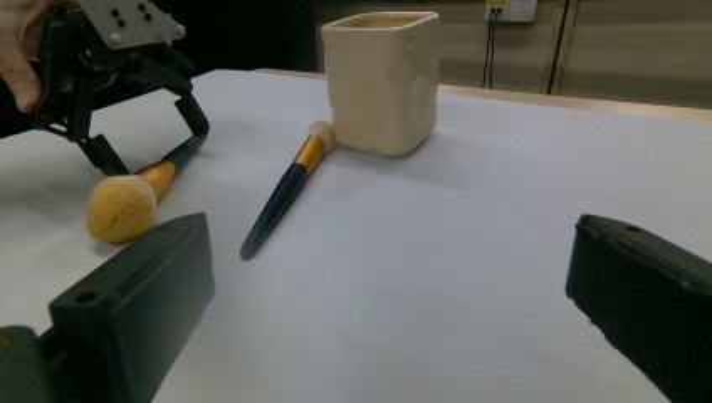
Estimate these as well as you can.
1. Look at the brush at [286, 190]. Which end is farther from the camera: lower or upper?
Upper.
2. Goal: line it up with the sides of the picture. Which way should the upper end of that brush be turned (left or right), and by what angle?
Turn it left by 33°.
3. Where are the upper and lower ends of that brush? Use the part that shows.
[330, 124] and [242, 258]
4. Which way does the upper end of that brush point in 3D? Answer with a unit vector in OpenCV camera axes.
(0.26, -0.63, 0.74)
